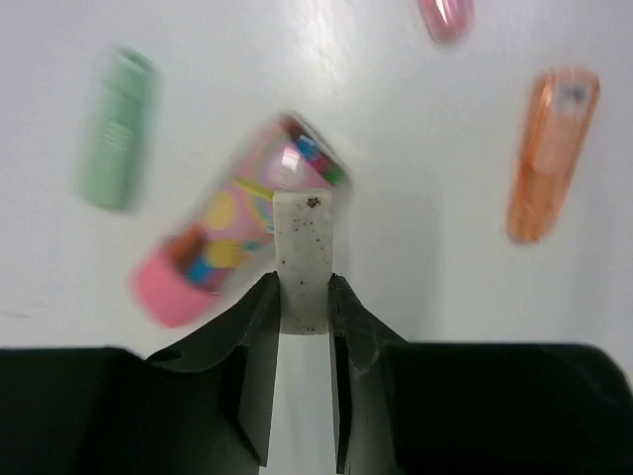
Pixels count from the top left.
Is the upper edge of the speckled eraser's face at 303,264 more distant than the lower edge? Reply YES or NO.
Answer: NO
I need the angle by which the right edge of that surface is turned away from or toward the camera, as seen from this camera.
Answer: 2 degrees away.
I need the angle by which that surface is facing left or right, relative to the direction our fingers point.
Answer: 5 degrees right.
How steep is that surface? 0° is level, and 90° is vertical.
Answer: 13 degrees.
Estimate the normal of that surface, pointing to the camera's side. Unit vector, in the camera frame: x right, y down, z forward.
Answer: [0.07, 0.39, -0.92]
